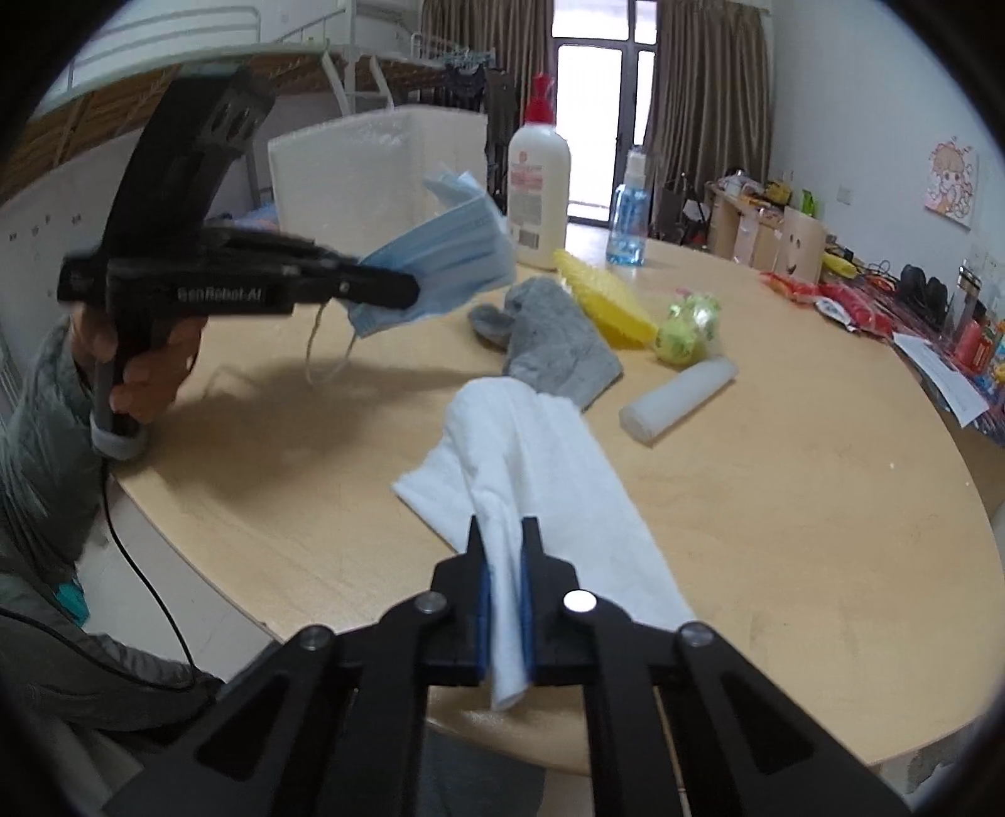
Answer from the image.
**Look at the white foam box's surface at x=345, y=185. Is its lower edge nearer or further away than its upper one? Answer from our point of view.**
further away

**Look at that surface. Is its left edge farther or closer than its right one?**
farther

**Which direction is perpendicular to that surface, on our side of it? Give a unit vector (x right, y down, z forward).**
[-0.29, 0.62, -0.73]

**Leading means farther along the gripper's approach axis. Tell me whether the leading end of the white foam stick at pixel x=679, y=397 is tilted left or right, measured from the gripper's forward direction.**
right

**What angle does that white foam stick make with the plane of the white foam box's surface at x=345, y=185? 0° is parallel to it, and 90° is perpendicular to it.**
52 degrees

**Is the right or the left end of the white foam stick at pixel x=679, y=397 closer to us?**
the left end

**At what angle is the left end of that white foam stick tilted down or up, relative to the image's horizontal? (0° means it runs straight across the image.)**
down by 35 degrees

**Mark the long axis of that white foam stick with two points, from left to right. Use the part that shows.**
x=625, y=433 and x=731, y=359

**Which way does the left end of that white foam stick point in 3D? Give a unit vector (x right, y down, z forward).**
[-0.82, 0.40, -0.42]

